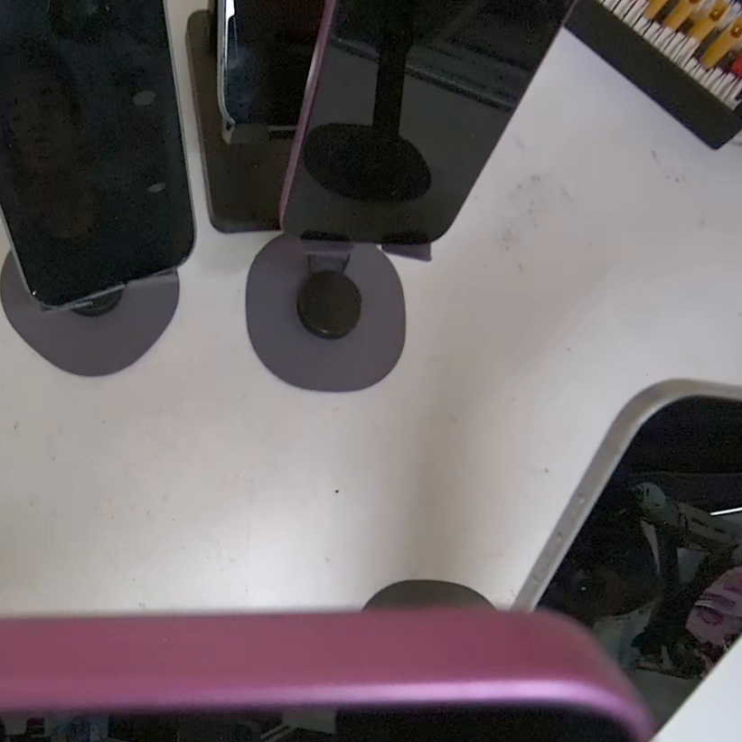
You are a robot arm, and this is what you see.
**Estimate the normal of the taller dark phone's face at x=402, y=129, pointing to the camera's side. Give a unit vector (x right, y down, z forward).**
(0.16, 0.83, -0.54)

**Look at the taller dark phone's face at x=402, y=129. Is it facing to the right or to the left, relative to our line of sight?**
To the right

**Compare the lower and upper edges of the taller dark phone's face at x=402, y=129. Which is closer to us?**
The upper edge

